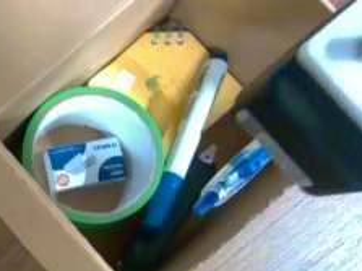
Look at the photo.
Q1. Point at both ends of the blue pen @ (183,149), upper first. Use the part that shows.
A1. (222,52) and (149,235)

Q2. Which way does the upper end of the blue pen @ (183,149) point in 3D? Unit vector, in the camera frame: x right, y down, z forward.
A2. (0.27, -0.81, 0.52)

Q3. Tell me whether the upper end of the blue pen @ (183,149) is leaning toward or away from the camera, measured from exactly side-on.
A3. Away from the camera

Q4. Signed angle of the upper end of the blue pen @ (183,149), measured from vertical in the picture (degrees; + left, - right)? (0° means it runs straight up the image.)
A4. -22

